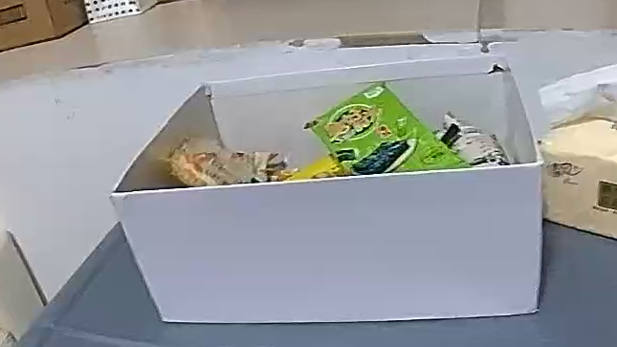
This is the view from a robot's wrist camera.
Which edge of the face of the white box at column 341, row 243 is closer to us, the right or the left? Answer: The right edge.
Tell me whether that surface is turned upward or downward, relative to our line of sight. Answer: Downward.
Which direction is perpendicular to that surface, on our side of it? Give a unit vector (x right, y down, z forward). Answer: [-0.16, 0.52, -0.84]
